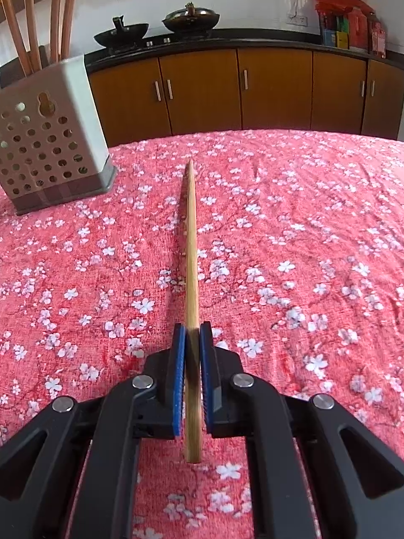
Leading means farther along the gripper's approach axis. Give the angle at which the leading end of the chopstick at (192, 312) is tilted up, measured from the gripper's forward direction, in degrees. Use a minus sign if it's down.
33

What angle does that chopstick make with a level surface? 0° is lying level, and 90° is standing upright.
1°

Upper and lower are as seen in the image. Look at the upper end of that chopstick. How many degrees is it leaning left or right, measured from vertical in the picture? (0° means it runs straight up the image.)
0°

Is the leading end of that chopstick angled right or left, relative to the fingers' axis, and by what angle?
1° left

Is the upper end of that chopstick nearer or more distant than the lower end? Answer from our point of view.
More distant

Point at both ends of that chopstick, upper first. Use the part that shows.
(191, 160) and (193, 462)

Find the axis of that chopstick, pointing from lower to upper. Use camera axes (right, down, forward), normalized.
[-0.03, -0.75, 0.66]

